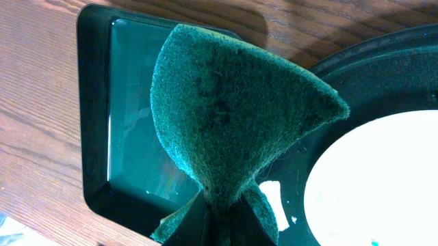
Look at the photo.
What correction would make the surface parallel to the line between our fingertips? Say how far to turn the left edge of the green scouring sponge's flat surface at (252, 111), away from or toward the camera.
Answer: turn it 2° away from the camera
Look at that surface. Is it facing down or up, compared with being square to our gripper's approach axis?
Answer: up
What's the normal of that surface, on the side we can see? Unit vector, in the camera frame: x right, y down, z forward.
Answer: x=0.02, y=0.03, z=-1.00
